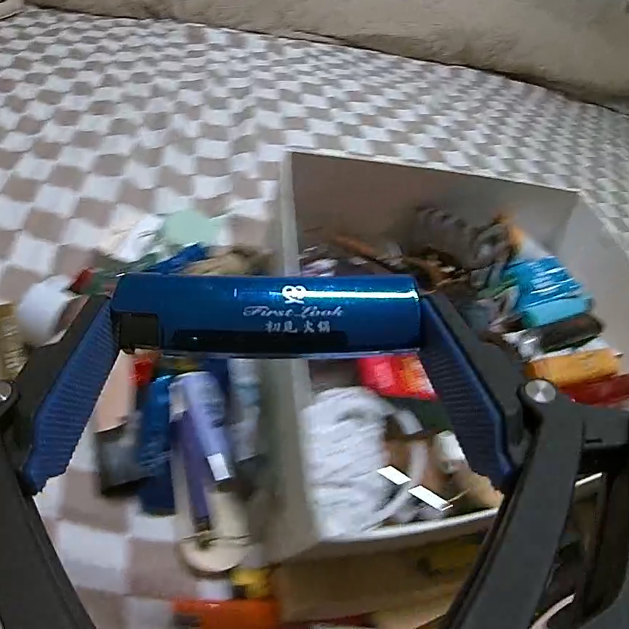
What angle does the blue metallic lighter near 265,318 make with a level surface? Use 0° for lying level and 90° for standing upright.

15 degrees.

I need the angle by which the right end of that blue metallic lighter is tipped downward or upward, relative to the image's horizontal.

1 degree down.

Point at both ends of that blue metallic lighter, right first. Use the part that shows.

421,315 and 110,311

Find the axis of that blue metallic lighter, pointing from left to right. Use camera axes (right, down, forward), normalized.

(1.00, 0.00, 0.06)

